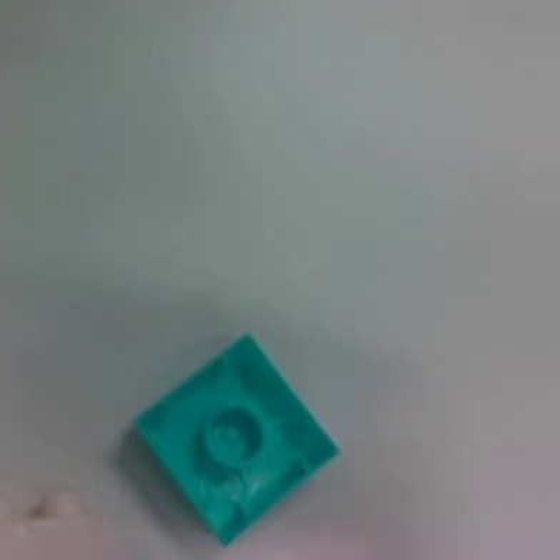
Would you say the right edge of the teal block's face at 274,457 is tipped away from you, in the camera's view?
Yes.
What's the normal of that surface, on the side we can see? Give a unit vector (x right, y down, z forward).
(0.18, -0.17, -0.97)
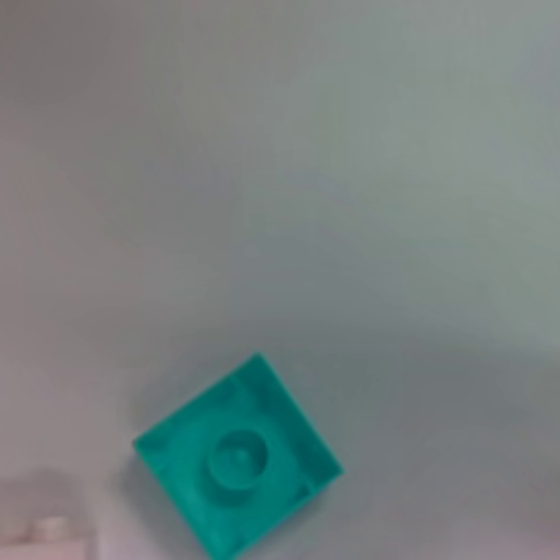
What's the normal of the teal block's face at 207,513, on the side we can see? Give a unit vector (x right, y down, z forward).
(0.05, -0.21, -0.98)
